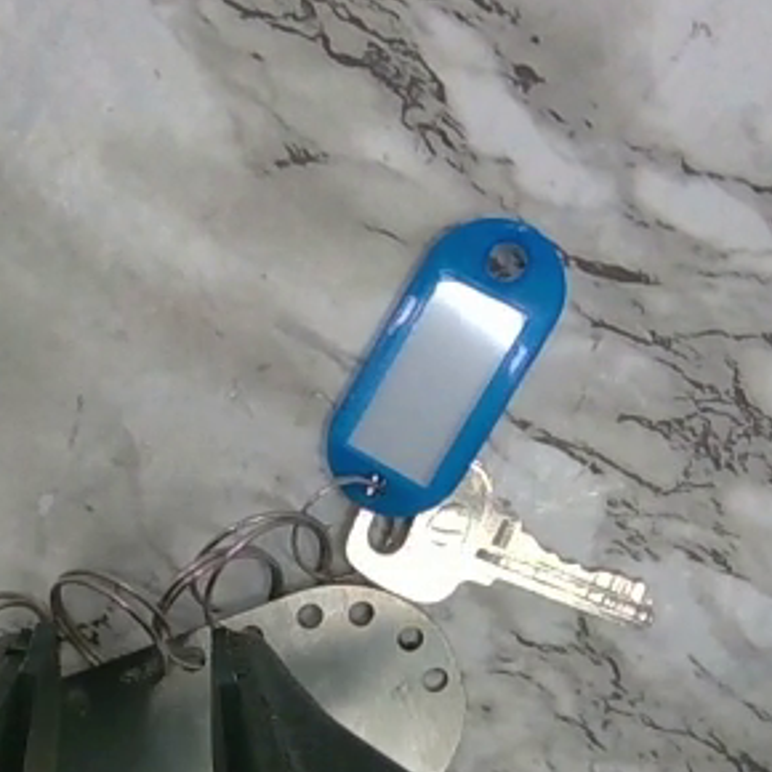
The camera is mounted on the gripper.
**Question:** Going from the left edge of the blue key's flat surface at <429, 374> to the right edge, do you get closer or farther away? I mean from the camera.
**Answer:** farther away

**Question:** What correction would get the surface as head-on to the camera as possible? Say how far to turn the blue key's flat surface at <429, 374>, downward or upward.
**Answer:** turn it up by 2°

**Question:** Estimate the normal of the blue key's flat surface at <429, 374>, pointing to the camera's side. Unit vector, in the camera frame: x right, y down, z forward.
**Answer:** (0.11, 0.05, -0.99)

